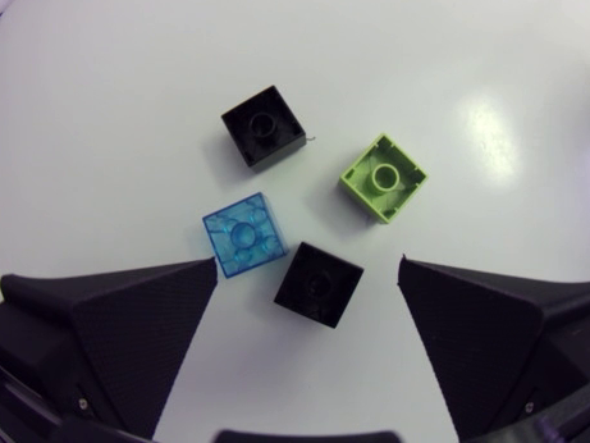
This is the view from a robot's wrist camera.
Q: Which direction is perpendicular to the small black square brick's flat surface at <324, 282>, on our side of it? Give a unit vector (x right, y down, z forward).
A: [-0.08, -0.04, -1.00]
